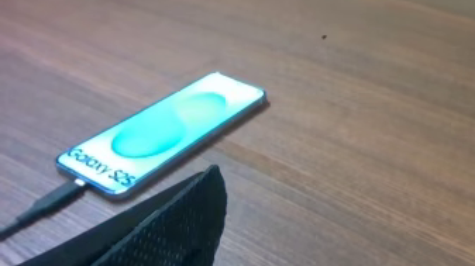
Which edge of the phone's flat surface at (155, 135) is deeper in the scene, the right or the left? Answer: left
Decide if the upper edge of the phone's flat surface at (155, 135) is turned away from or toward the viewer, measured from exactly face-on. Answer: away
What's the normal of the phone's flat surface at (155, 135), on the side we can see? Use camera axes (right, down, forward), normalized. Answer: (-0.10, -0.79, -0.61)
